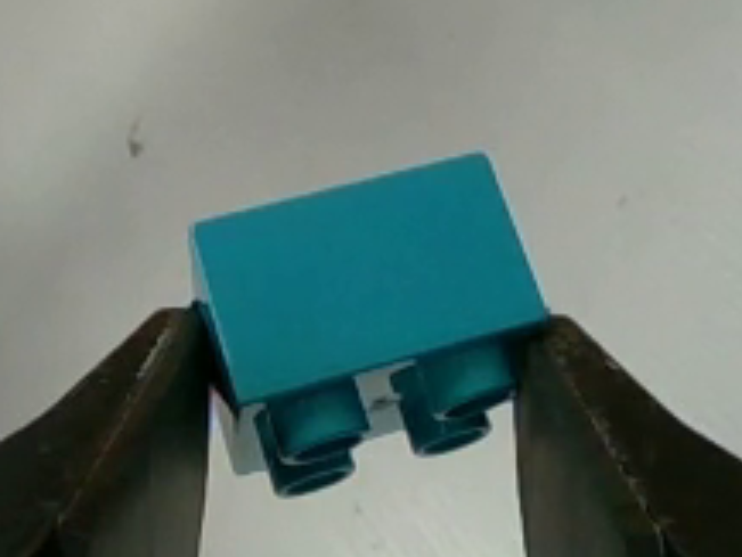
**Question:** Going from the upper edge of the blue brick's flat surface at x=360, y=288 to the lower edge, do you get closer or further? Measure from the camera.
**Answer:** closer

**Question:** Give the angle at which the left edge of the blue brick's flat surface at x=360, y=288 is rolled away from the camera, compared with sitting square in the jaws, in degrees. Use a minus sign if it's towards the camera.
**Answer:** -3

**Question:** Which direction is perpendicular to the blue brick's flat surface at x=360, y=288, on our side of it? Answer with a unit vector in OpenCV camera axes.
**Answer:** [0.04, -0.39, -0.92]

